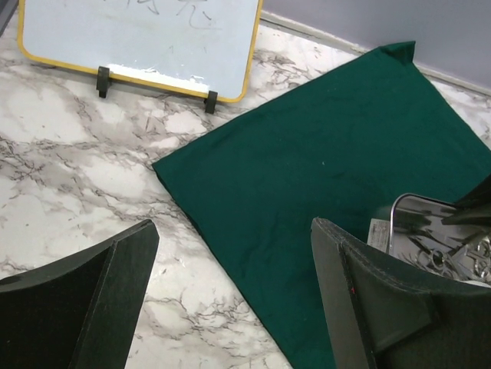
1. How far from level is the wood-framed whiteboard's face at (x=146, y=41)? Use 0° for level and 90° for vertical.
31°
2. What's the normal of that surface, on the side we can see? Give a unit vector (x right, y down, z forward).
(0.20, 0.16, -0.97)
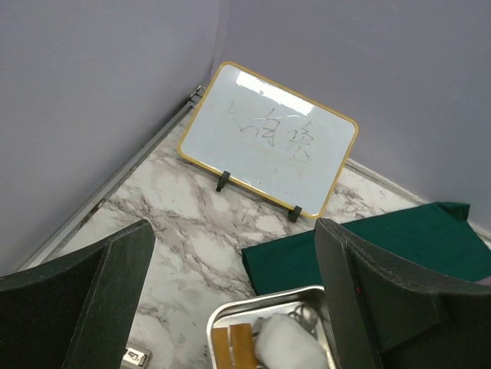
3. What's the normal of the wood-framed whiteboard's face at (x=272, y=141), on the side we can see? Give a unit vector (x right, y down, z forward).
(0.06, -0.15, -0.99)
